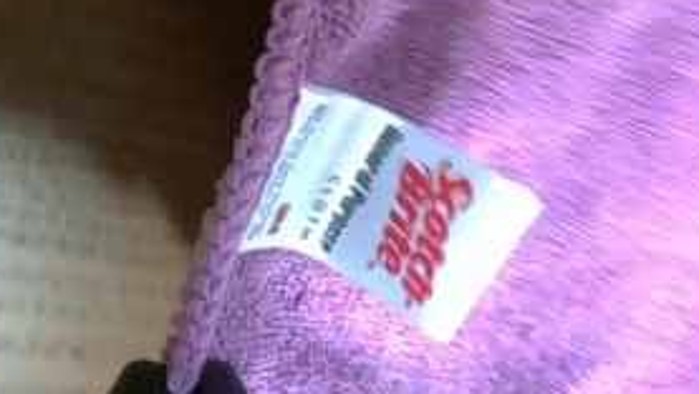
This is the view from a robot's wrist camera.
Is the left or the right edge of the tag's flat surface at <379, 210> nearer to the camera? left
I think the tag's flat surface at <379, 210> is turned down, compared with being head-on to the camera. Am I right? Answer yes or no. yes
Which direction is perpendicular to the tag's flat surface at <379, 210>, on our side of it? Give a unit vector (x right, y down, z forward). [0.27, 0.41, -0.87]
